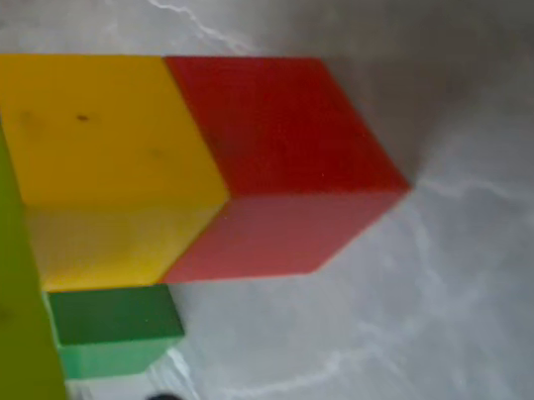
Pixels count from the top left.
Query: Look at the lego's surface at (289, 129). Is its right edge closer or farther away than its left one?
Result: farther away
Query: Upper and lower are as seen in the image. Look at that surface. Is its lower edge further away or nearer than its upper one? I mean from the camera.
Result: nearer
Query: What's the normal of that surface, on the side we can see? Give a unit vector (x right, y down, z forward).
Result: x=0.48, y=-0.55, z=-0.69
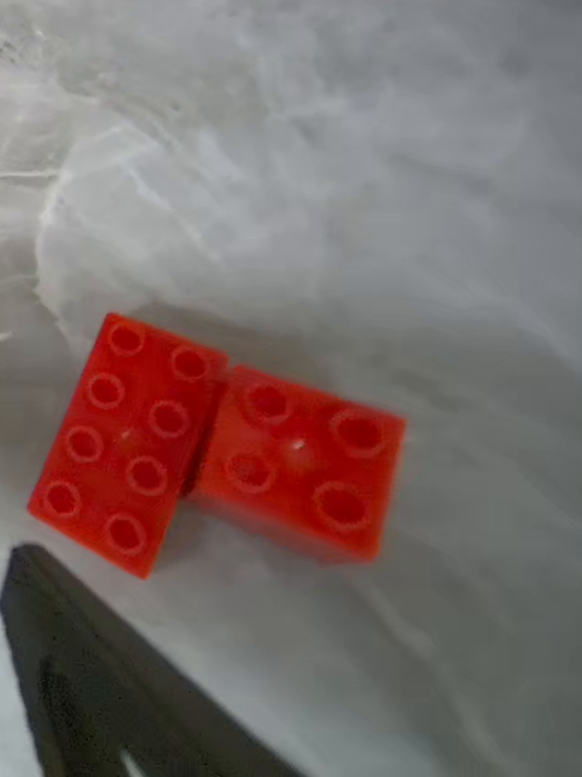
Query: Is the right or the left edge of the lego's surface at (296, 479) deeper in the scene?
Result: right
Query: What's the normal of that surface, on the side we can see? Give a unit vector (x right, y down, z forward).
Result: x=0.21, y=-0.28, z=-0.94
